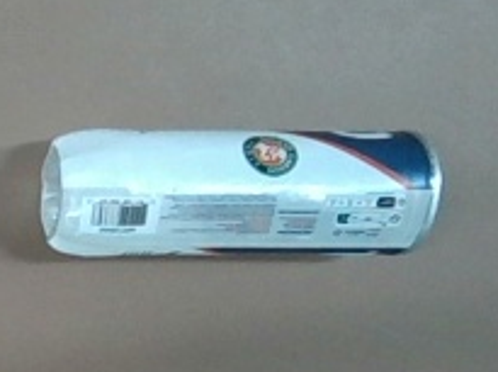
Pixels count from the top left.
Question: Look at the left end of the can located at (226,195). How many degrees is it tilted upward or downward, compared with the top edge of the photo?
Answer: 0 degrees

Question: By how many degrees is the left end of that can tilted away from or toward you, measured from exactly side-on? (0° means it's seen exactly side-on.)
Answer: 22 degrees toward me

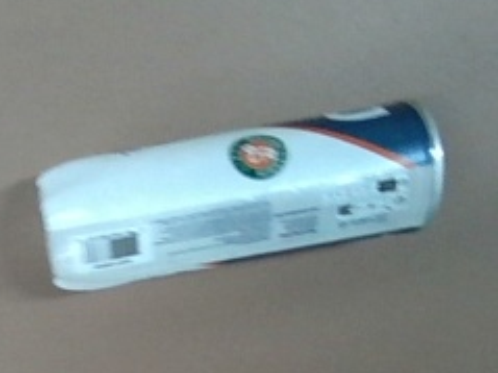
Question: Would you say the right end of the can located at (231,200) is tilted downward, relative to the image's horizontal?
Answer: no

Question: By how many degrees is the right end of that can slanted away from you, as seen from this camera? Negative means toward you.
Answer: 14

